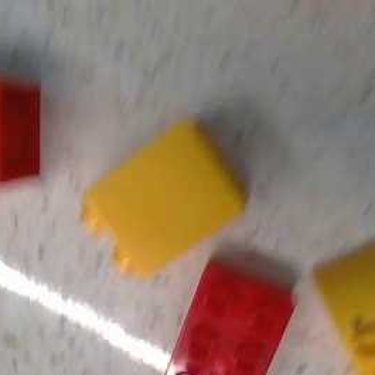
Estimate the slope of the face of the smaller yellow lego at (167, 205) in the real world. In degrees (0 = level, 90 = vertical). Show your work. Normal (right, down, forward): x=-0.12, y=0.07, z=-0.99
Up: x=-0.12, y=0.09, z=-0.99
Result: 1°
